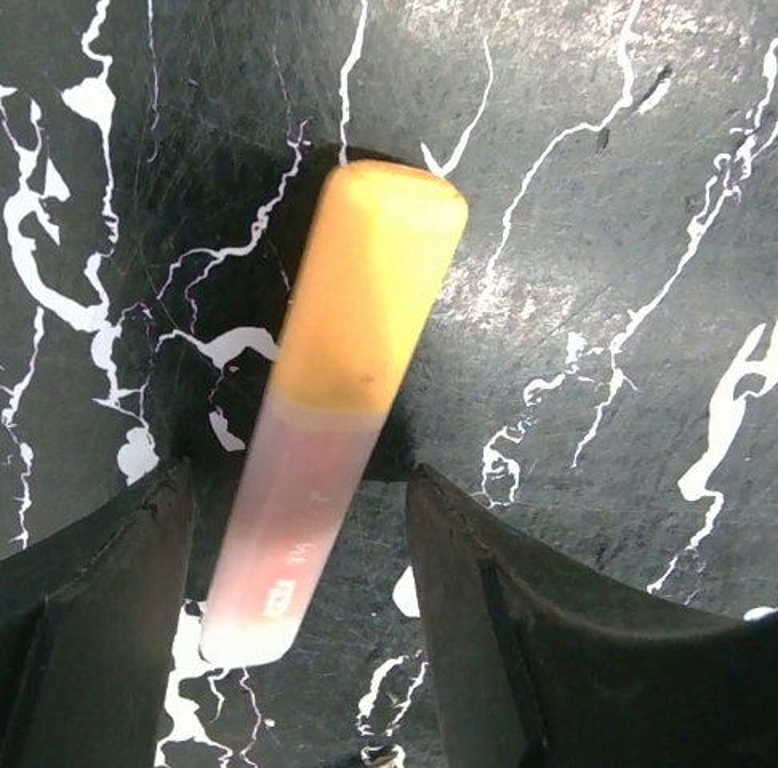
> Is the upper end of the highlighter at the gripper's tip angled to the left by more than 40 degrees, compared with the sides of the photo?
Nope
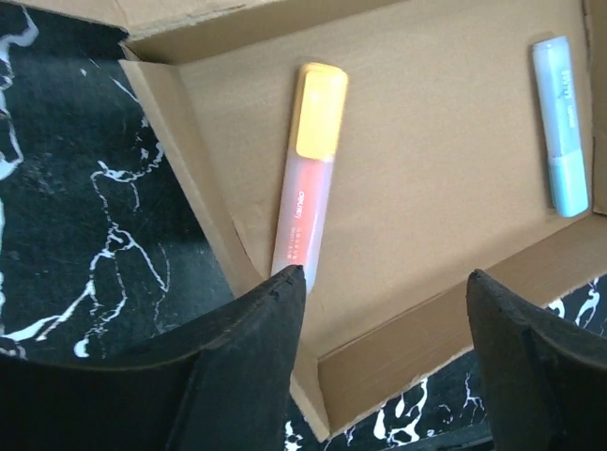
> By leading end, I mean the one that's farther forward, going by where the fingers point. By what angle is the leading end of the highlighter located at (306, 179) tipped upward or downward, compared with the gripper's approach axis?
Upward by 51 degrees
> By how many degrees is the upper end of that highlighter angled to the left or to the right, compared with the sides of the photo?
To the right by 9 degrees
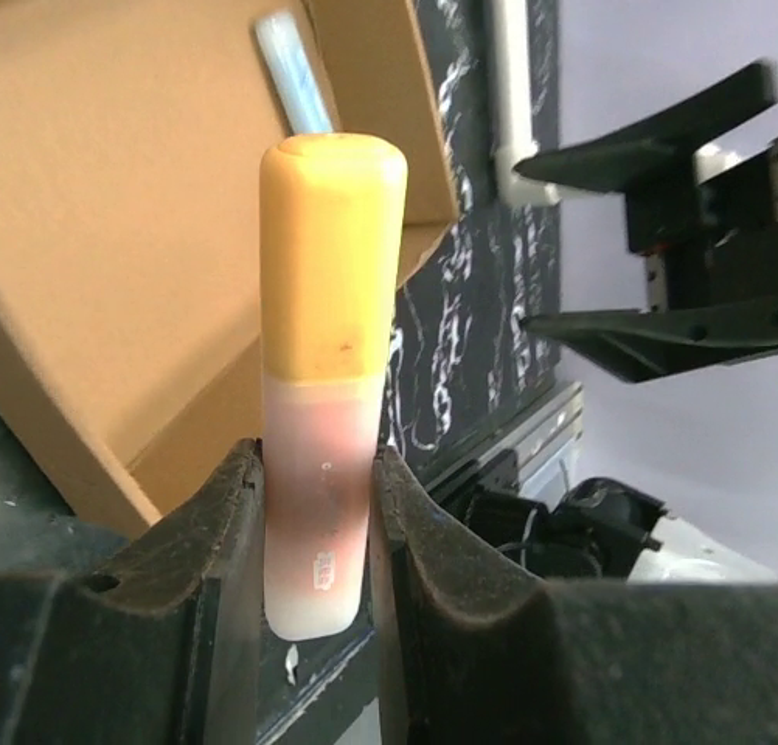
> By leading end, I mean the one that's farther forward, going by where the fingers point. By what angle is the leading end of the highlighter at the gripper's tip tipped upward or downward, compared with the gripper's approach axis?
Upward by 72 degrees
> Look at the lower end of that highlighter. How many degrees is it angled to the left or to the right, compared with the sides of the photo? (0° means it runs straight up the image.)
To the left by 3 degrees
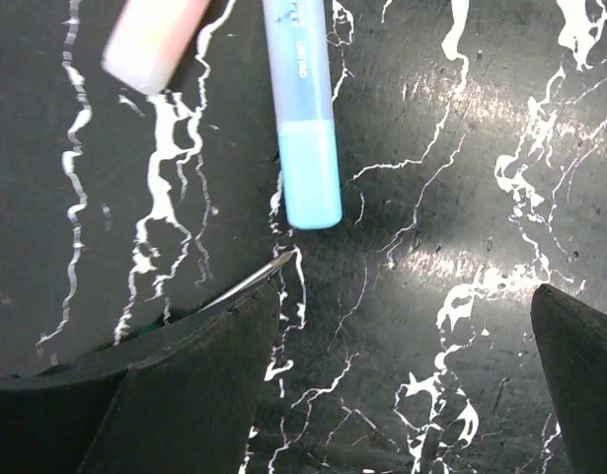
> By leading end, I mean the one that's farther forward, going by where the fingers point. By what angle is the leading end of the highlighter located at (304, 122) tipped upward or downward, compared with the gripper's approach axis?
Upward by 54 degrees
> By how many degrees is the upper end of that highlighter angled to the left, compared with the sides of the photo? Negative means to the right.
6
